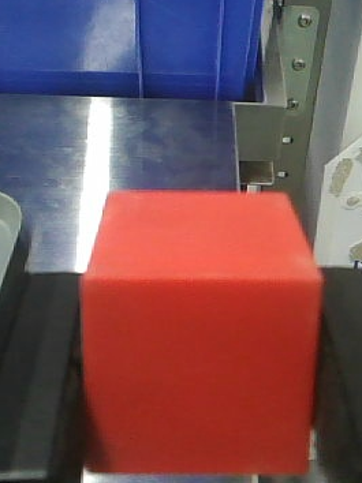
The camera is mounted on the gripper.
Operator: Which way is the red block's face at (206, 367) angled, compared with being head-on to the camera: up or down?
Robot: down
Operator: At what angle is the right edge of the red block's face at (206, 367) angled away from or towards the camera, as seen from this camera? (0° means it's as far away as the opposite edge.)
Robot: 7 degrees away
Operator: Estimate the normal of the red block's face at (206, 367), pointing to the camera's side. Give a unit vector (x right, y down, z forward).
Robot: (0.06, 0.41, -0.91)
